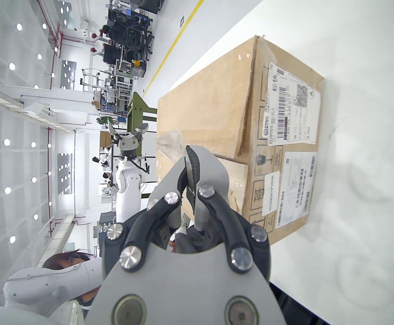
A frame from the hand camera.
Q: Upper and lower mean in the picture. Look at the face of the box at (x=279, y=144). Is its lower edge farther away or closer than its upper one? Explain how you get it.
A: Normal (right, down, forward): [0.49, 0.18, -0.85]
Result: farther away
